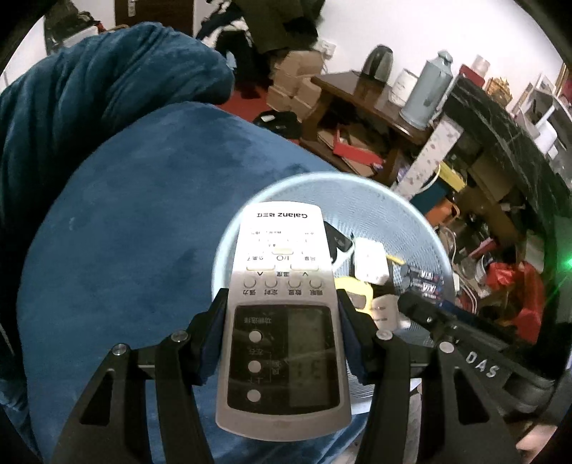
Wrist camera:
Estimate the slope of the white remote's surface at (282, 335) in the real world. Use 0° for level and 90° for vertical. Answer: 17 degrees
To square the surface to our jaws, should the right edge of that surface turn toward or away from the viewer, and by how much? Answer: turn it 1 degree away from the viewer
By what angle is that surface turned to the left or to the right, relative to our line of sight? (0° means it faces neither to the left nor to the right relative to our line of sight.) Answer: 1 degree left
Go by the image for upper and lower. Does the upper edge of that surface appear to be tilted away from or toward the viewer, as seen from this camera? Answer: away
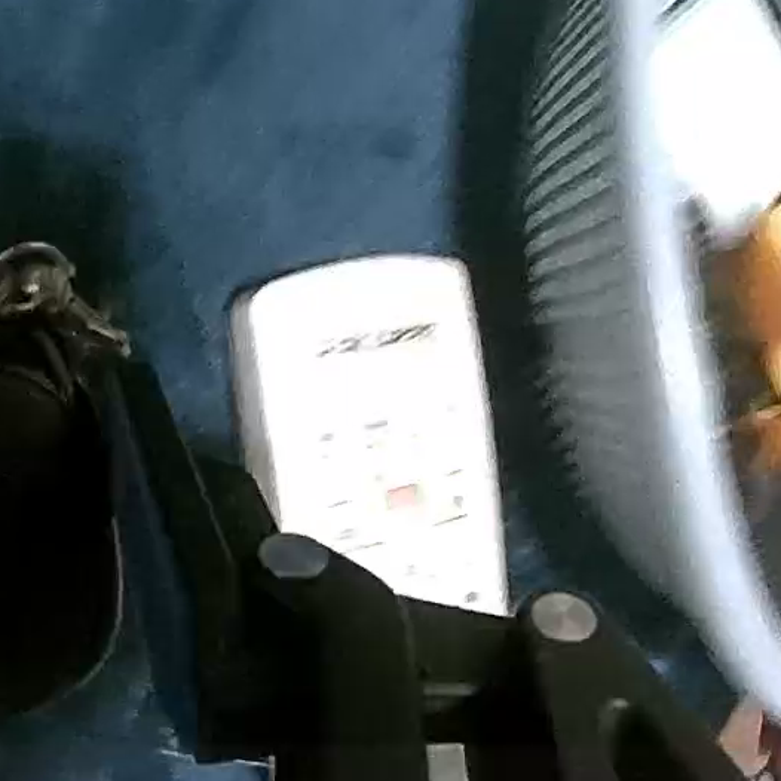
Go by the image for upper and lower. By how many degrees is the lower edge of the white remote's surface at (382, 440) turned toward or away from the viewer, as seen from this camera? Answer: 2 degrees toward
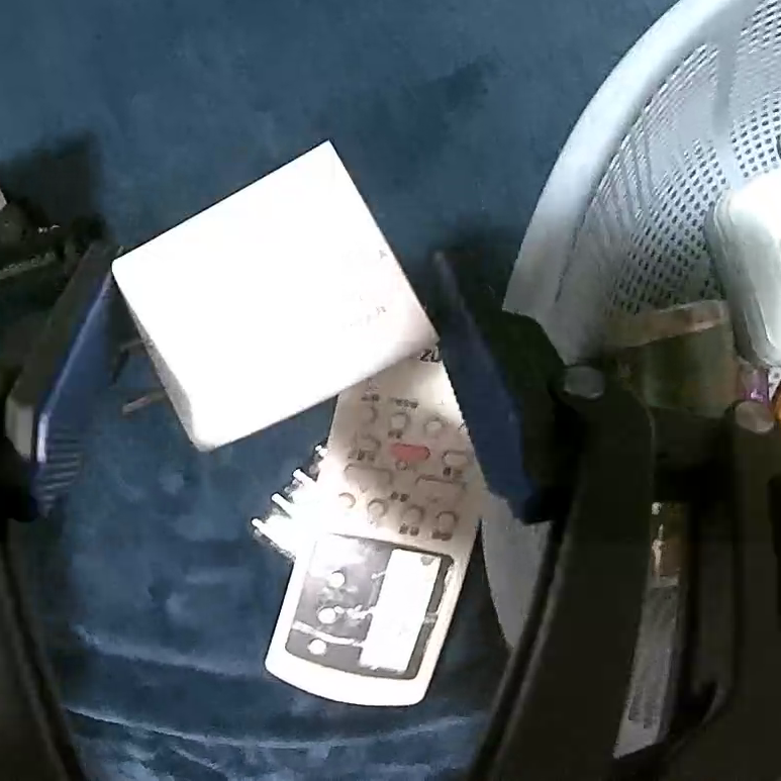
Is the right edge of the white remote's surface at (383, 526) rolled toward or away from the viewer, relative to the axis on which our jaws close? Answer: toward
